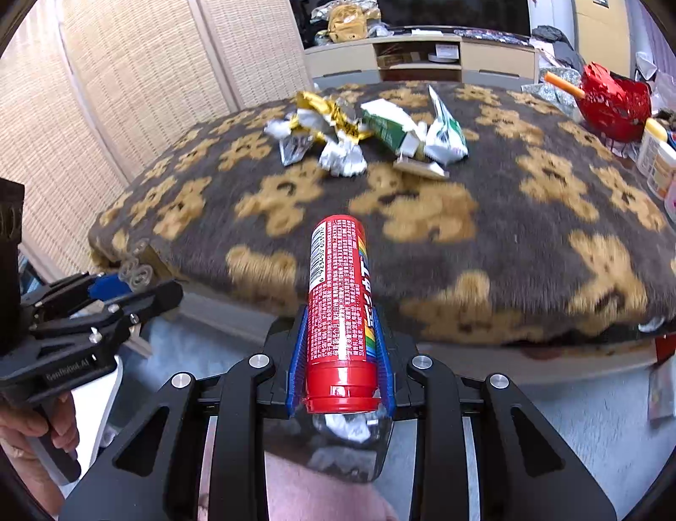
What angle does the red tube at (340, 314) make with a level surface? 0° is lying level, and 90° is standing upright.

4°

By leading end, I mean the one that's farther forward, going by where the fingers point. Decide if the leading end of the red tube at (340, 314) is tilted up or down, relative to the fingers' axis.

up

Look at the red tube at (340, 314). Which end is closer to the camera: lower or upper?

the lower end

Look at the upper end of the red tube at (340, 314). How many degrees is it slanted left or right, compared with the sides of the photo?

left by 1°

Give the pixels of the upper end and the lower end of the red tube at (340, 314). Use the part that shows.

(337, 215) and (342, 413)

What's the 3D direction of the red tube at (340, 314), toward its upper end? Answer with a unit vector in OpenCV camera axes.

x=-0.02, y=-0.82, z=0.58

